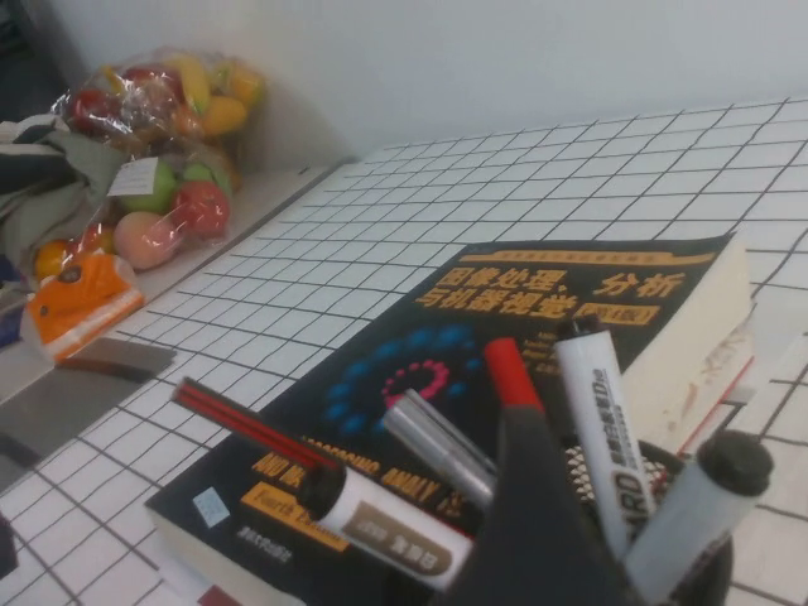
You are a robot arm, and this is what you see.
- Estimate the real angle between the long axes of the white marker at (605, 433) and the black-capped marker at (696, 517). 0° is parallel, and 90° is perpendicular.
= 53°.
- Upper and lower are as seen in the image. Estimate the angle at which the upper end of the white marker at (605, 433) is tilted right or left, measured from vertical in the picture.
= Left by 16°.
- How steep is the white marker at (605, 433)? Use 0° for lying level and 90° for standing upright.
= 56°.
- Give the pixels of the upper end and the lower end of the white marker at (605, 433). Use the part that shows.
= (573, 319) and (639, 555)
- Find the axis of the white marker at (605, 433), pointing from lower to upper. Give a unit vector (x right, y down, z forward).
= x=-0.23, y=-0.96, z=0.15
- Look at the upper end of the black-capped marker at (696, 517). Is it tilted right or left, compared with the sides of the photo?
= Right.
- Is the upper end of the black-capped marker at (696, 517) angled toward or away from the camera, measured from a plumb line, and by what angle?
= Toward by 8°.
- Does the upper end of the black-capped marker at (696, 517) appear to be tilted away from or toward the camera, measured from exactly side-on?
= Toward.
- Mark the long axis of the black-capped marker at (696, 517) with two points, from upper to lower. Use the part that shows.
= (756, 439) and (637, 594)
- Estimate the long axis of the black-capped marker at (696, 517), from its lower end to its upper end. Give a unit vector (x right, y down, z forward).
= x=0.24, y=-0.78, z=-0.58
